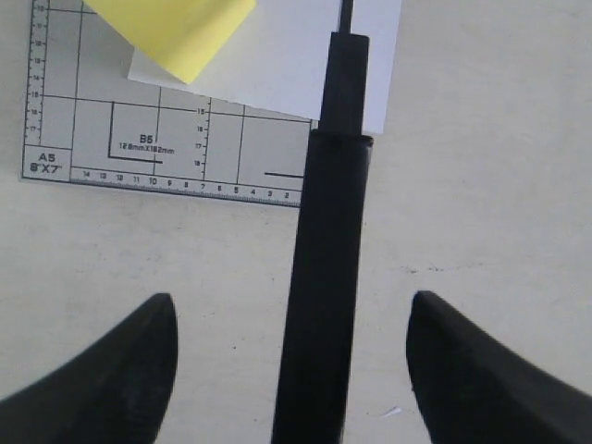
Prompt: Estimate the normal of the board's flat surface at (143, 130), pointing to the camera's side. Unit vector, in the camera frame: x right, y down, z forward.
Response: [-0.07, 0.12, -0.99]

